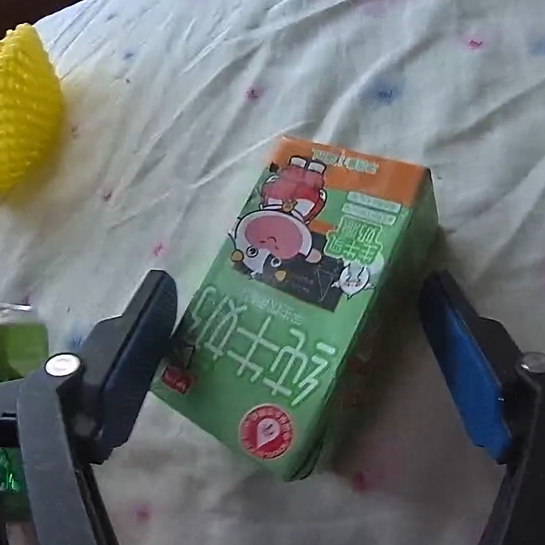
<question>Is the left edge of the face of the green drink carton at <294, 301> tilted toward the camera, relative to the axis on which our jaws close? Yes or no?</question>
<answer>no</answer>
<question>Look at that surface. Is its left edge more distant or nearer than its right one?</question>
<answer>more distant</answer>
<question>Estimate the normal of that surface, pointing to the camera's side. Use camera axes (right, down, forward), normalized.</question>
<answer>[-0.41, -0.30, -0.86]</answer>
